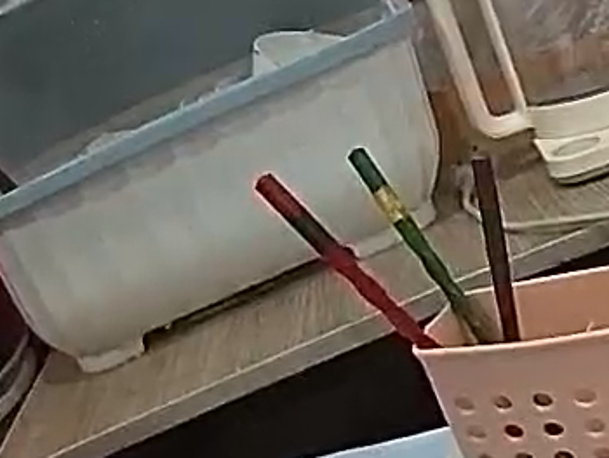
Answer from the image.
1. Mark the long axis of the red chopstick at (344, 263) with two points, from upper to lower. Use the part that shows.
(259, 175) and (430, 351)
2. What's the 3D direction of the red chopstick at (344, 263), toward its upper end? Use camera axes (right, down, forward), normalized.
(-0.70, -0.70, -0.13)
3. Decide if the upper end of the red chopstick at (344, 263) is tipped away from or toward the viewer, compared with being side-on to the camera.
toward the viewer
